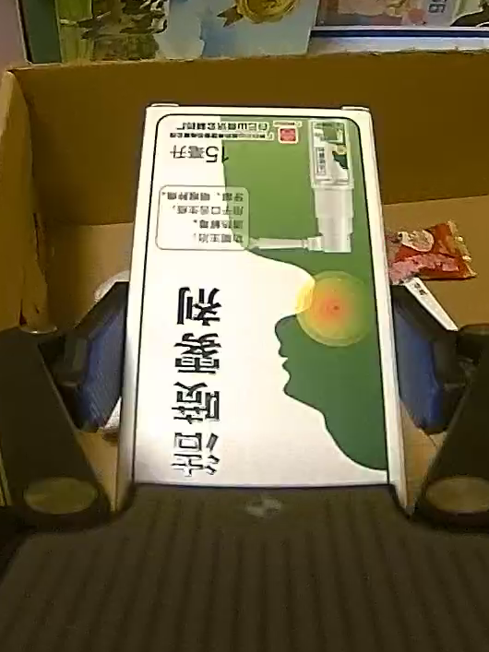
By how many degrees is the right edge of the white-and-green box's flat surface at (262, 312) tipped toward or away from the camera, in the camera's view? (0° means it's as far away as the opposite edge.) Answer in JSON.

{"direction": "away", "degrees": 2}

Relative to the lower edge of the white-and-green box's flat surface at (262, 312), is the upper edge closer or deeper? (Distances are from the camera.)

Deeper

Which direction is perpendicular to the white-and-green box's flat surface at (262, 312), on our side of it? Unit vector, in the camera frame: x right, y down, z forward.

(0.02, -0.36, -0.93)

